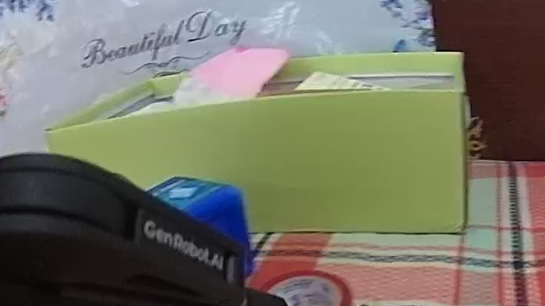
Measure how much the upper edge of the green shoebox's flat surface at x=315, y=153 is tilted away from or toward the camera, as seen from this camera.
21° toward the camera
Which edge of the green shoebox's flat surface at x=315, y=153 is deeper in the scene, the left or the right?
the left edge
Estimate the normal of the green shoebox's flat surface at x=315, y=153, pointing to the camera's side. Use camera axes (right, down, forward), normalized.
(-0.29, 0.35, -0.89)
